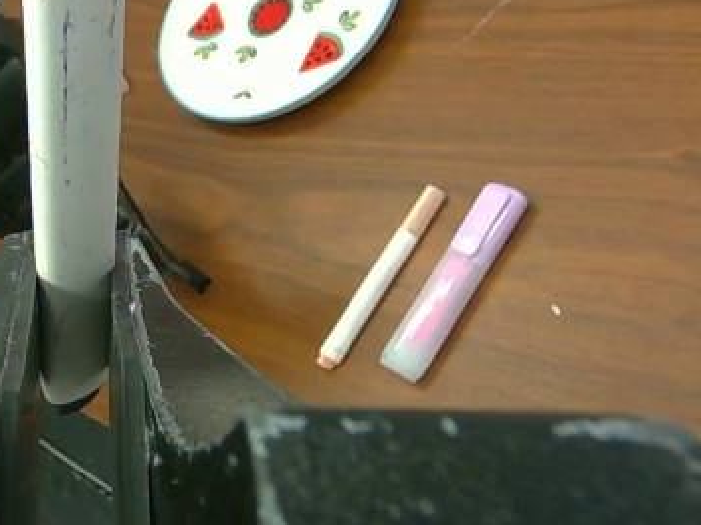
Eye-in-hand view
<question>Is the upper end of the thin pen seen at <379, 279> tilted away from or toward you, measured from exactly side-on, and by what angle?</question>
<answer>Away by 4 deg.</answer>
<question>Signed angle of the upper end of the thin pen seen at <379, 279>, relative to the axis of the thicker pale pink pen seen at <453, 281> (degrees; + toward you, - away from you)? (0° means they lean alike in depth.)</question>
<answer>-2</answer>
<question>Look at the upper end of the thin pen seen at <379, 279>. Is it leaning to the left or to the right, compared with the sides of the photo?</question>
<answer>Right.</answer>
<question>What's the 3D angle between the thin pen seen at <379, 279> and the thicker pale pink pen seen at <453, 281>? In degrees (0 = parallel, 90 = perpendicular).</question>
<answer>2 deg.</answer>
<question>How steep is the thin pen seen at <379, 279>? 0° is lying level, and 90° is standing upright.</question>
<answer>1 deg.</answer>
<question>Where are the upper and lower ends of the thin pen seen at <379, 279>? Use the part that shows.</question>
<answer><437, 189> and <323, 367></answer>
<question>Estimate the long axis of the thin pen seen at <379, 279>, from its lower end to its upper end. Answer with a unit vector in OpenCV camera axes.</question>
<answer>x=0.53, y=-0.85, z=0.07</answer>
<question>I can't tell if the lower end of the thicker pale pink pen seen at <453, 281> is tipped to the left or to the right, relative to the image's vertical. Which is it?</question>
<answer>Left.</answer>
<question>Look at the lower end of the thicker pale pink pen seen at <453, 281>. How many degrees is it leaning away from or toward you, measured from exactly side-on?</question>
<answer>Toward by 4 deg.</answer>
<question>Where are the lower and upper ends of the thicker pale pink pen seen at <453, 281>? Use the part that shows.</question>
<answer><396, 374> and <511, 187></answer>
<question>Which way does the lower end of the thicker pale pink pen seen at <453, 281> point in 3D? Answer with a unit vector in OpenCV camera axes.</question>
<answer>x=-0.51, y=0.86, z=-0.04</answer>
